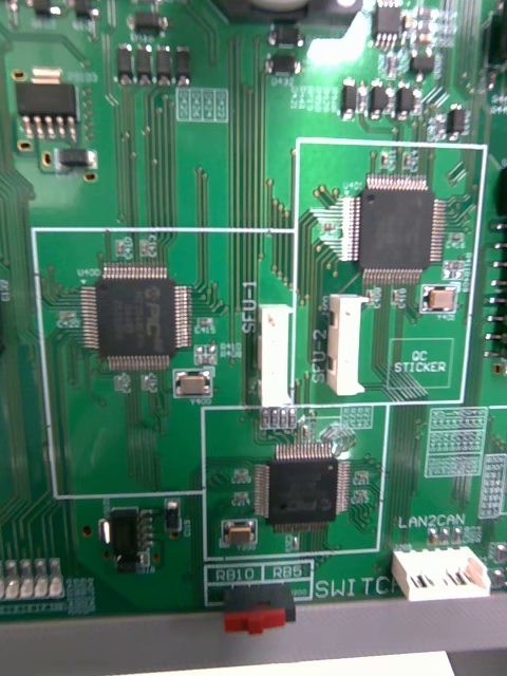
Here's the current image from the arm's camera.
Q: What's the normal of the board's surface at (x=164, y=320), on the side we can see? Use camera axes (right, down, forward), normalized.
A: [0.10, 0.17, -0.98]
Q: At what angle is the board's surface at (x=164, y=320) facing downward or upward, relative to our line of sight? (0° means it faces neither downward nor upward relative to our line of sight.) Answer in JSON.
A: {"direction": "down", "degrees": 7}
